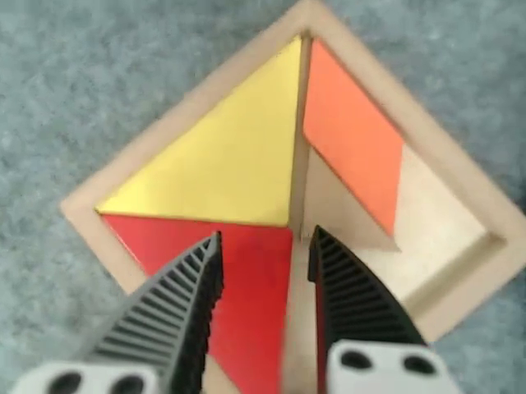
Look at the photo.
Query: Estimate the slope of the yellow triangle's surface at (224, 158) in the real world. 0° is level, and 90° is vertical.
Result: 1 degree
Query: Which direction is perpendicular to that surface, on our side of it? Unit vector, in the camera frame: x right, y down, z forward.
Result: x=-0.04, y=-0.05, z=-1.00
